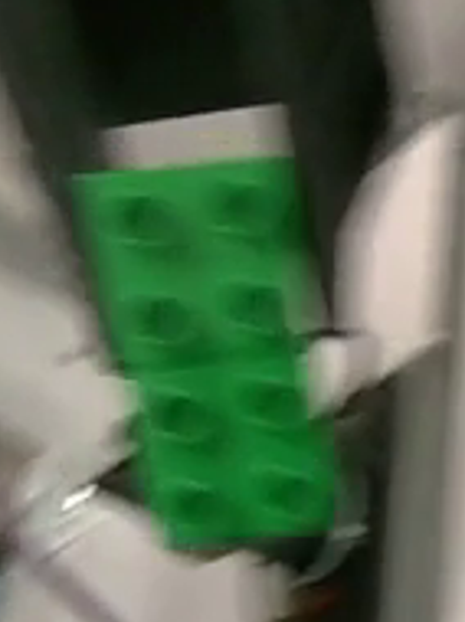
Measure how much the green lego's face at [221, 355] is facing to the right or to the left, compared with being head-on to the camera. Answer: To the left by 5°.
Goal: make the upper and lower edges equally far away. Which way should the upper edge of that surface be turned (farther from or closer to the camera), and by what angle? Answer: Turn it farther from the camera by 2°.
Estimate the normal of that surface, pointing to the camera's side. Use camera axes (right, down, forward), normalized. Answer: x=-0.09, y=0.01, z=-1.00
